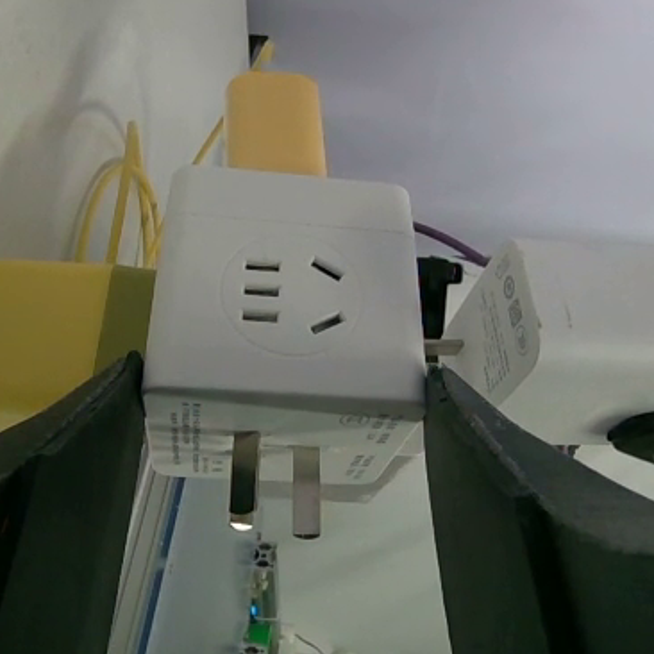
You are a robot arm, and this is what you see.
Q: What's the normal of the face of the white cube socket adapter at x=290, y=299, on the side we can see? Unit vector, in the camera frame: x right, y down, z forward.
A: x=0.15, y=-0.48, z=-0.86
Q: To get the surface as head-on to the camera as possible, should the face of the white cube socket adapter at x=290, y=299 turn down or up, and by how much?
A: turn it down by 31 deg
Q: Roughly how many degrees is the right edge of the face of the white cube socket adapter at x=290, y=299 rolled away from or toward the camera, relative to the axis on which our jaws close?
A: away by 8 deg
